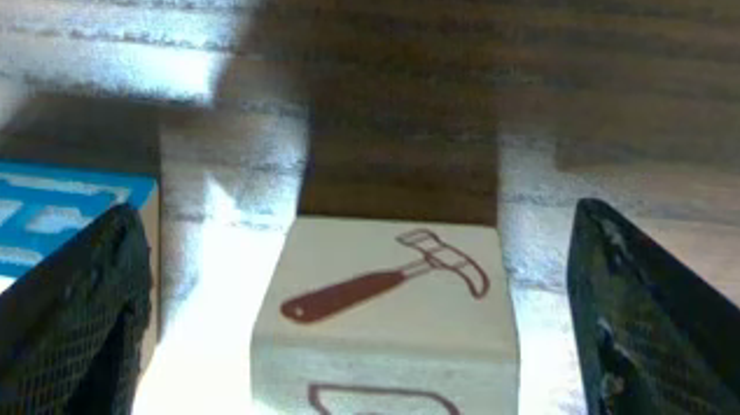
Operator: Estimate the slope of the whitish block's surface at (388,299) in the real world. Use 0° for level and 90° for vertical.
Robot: 90 degrees
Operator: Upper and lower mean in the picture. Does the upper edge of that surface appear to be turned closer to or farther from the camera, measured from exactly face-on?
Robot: farther
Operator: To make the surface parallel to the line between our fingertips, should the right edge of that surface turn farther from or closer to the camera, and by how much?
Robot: turn it closer to the camera by 1 degree
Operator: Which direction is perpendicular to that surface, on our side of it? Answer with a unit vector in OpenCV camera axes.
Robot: [0.04, -0.89, -0.45]
